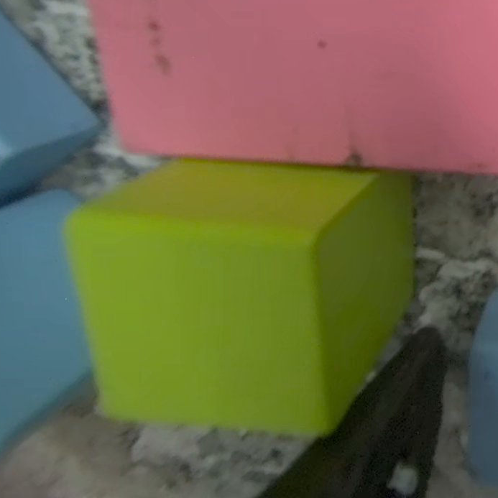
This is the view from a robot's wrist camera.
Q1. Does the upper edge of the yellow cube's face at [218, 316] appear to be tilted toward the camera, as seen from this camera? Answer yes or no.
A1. Yes.

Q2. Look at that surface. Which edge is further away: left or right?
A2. Left.

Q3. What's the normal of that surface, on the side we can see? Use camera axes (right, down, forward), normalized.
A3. x=-0.54, y=0.51, z=-0.66

